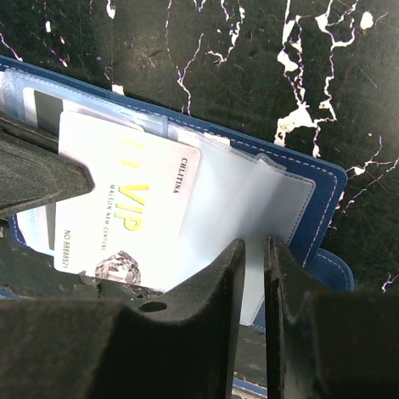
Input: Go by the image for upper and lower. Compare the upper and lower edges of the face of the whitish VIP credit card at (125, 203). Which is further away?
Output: the lower edge
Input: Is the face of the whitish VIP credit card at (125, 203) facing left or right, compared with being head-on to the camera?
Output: left
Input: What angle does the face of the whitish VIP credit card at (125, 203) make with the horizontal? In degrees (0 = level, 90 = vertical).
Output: 13°
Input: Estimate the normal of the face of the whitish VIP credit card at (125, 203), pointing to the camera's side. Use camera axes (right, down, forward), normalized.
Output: (-0.18, 0.48, -0.86)
